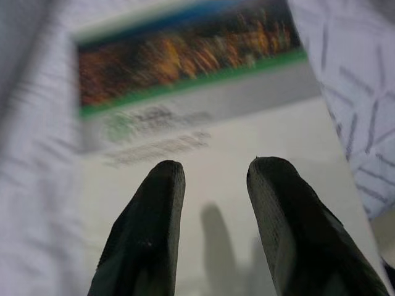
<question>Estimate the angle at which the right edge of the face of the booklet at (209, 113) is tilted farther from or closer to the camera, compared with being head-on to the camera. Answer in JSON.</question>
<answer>{"direction": "closer", "degrees": 8}</answer>
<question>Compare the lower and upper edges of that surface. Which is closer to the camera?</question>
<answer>The lower edge</answer>
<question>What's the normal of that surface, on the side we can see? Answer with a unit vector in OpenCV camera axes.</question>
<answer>x=-0.17, y=-0.23, z=-0.96</answer>
